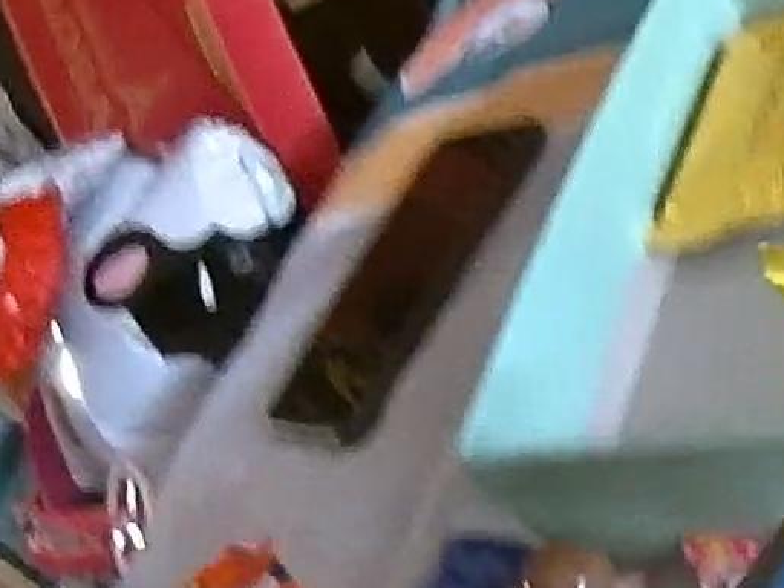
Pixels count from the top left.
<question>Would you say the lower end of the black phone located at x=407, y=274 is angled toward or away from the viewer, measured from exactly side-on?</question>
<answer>Toward the viewer</answer>
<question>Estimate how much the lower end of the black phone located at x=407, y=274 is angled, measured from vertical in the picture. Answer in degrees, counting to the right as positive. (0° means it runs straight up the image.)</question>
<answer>-32</answer>
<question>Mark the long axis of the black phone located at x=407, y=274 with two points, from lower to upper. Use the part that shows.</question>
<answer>x=308, y=444 and x=517, y=108</answer>
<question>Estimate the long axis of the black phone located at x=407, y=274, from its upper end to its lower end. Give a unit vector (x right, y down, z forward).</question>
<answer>x=-0.51, y=0.79, z=-0.35</answer>
